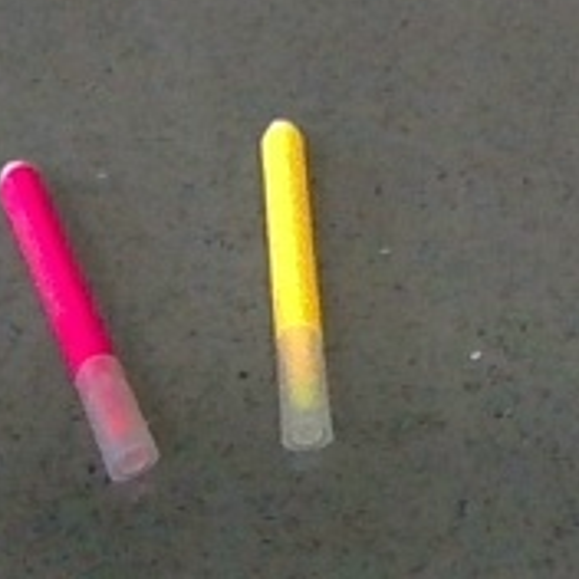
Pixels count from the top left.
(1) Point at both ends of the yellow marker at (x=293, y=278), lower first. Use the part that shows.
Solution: (x=307, y=449) and (x=279, y=120)
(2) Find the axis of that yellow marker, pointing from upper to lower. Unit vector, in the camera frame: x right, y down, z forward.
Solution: x=0.08, y=0.84, z=-0.53
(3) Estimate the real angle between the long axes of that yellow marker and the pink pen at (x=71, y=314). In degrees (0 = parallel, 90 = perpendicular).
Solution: 22 degrees
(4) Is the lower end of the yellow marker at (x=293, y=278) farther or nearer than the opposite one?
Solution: nearer
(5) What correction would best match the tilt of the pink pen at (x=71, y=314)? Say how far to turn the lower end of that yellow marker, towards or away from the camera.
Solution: turn it towards the camera by 1 degree
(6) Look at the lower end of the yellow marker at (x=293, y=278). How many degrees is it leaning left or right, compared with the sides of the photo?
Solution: right by 5 degrees
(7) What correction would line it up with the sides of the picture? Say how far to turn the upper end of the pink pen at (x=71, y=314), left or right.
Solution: turn it right by 22 degrees
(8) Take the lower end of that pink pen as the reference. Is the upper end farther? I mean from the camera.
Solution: yep
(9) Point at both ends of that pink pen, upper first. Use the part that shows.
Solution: (x=10, y=163) and (x=137, y=474)
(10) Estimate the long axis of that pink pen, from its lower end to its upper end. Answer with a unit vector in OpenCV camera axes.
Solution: x=-0.44, y=-0.71, z=0.55
